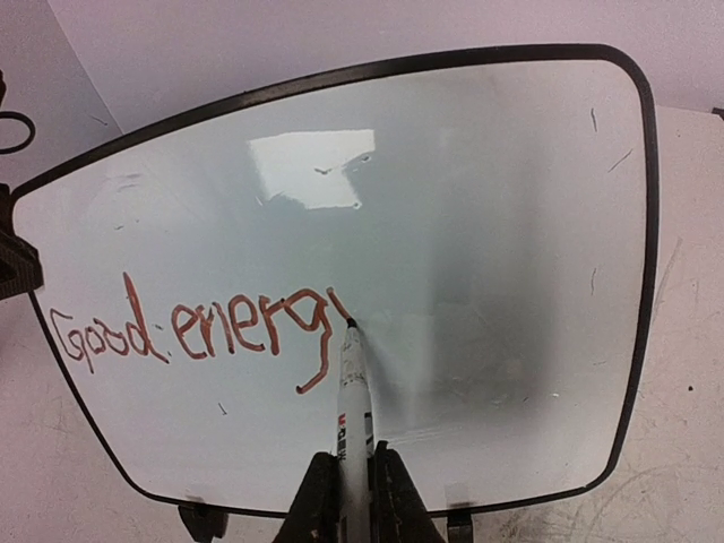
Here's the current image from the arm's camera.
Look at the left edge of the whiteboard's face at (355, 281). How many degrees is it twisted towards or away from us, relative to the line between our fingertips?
Away by 7°.
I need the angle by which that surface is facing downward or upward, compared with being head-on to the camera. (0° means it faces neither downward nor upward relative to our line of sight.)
Down by 21°.
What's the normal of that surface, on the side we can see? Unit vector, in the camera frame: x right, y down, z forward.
(-0.11, 0.33, -0.94)
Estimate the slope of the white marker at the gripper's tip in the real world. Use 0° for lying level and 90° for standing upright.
31°.
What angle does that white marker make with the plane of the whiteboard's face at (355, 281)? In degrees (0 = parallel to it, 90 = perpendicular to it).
82°.
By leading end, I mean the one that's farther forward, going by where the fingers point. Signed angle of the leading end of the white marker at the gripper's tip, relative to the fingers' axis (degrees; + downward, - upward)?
7
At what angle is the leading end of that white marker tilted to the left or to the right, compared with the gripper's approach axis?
Left by 1°.
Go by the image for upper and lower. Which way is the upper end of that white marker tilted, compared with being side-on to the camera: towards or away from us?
Away.
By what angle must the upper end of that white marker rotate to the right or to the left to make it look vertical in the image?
Turn it right by 1°.
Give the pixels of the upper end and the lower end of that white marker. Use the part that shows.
(352, 319) and (356, 542)
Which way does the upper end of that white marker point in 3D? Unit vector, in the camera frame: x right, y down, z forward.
(-0.03, -0.32, 0.95)
